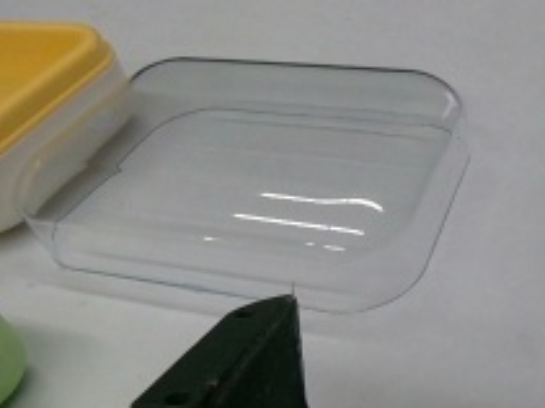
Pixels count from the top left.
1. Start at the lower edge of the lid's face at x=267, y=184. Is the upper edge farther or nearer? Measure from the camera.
farther
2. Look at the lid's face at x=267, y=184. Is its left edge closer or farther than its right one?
farther
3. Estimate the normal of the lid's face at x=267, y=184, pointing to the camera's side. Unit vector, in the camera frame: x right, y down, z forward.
(-0.27, -0.76, -0.59)
